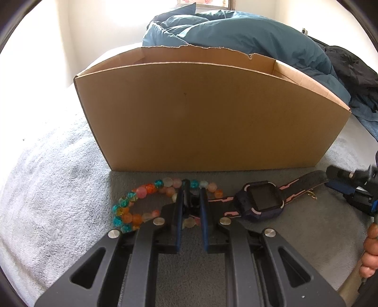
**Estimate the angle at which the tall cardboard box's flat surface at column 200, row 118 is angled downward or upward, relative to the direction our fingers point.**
Downward by 35 degrees

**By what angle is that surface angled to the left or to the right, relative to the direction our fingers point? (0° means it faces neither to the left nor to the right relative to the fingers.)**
To the right by 2 degrees

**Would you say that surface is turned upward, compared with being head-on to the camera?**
Nope

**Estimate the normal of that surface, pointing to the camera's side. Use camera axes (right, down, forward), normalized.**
[0.03, 0.74, -0.67]

